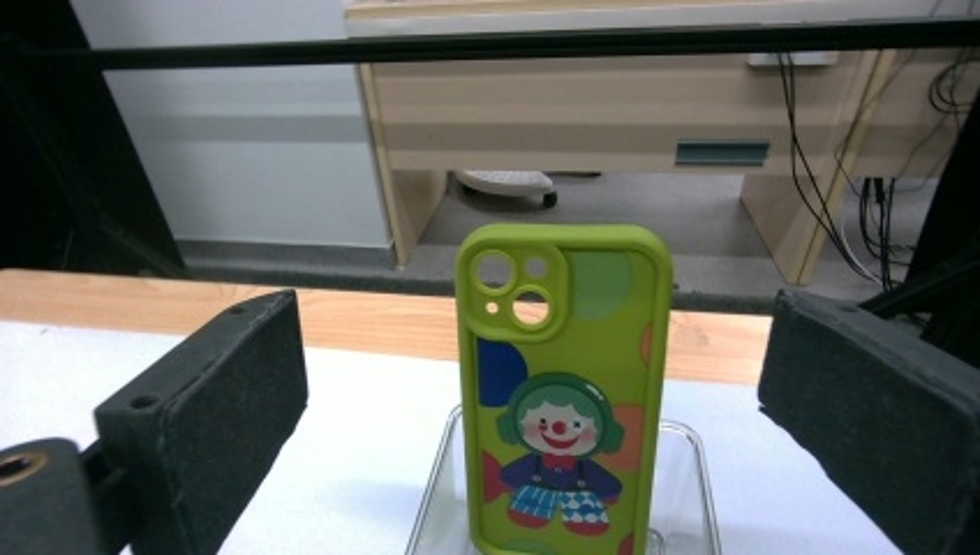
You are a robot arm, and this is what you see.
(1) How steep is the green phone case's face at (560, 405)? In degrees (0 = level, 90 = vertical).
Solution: 77 degrees
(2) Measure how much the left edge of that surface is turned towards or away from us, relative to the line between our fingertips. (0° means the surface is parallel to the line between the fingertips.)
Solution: Away by 11 degrees
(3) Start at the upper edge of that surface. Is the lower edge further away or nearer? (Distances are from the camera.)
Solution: Further away
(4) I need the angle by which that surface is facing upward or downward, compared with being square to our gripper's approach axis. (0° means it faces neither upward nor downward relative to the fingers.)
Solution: Down by 3 degrees
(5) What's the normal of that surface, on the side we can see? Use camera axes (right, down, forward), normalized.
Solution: [-0.19, 0.33, -0.92]
